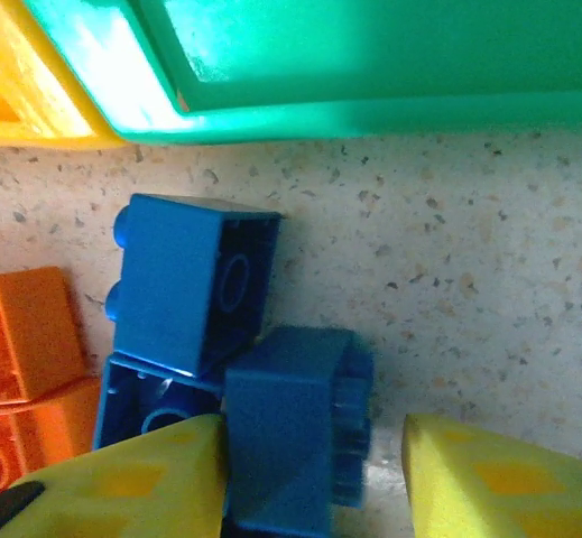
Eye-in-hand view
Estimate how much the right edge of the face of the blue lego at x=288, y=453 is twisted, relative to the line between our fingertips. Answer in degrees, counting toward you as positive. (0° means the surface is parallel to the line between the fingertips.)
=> 10
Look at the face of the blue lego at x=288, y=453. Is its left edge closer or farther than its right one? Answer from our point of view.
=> Farther.
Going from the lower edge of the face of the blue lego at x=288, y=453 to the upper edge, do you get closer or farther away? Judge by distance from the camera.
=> Closer.
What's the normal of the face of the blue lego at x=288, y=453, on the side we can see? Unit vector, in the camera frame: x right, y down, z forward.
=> x=-0.21, y=0.17, z=-0.96
